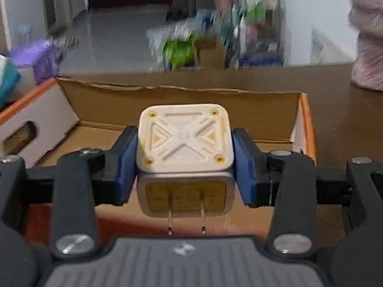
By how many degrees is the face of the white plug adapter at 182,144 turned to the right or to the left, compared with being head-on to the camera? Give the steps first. Normal (right, down, forward): (-0.05, -0.68, -0.73)
Result: 5 degrees left
